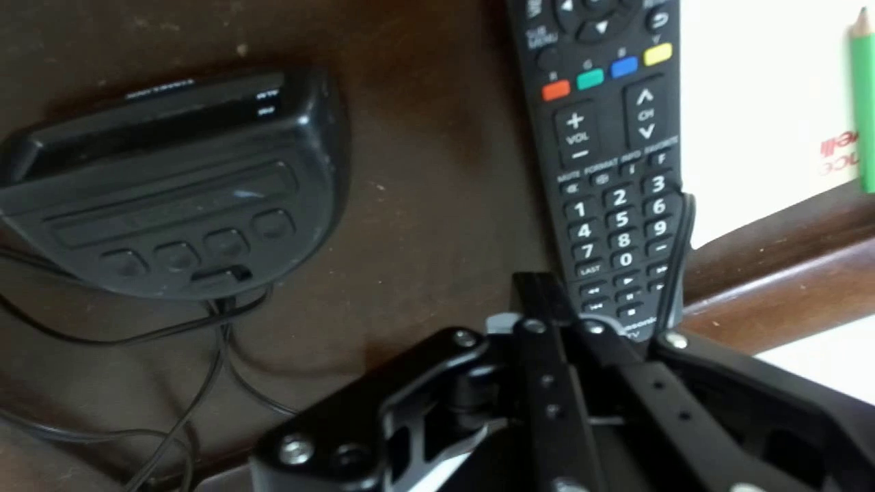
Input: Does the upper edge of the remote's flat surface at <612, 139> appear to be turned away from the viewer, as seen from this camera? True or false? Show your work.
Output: Normal (right, down, forward): [0.12, 0.62, -0.77]
Result: false
